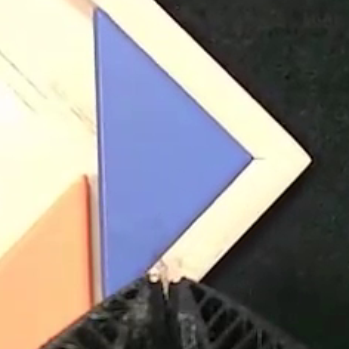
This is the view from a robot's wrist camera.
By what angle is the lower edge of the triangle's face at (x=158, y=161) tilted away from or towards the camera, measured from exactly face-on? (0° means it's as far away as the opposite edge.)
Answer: towards the camera by 3°
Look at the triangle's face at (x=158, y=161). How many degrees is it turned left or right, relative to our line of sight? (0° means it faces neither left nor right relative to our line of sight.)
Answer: left by 1°
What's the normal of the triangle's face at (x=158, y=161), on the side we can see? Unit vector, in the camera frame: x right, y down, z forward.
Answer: (0.00, -0.04, -1.00)
